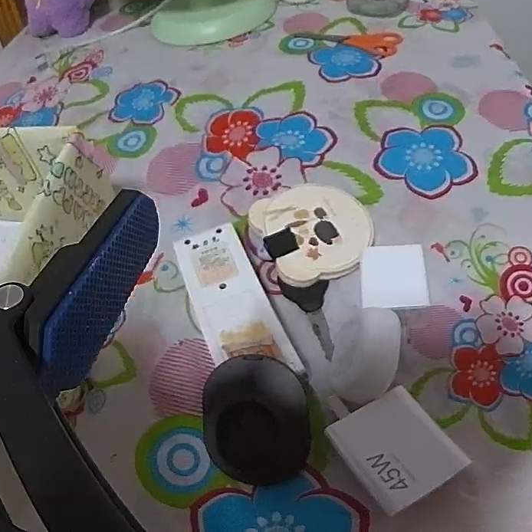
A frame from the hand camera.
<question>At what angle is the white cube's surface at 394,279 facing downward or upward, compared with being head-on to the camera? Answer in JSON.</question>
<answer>{"direction": "up", "degrees": 33}</answer>
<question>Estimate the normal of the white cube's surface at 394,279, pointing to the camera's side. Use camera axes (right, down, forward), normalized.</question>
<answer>(-0.16, -0.57, -0.80)</answer>
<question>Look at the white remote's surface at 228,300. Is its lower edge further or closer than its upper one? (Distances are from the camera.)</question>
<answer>closer</answer>
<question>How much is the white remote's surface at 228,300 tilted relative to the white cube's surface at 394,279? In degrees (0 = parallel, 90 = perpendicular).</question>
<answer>2°</answer>
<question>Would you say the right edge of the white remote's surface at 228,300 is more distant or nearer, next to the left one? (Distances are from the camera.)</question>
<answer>nearer</answer>
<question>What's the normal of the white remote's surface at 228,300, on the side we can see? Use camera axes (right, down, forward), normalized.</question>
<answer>(-0.18, -0.58, -0.79)</answer>
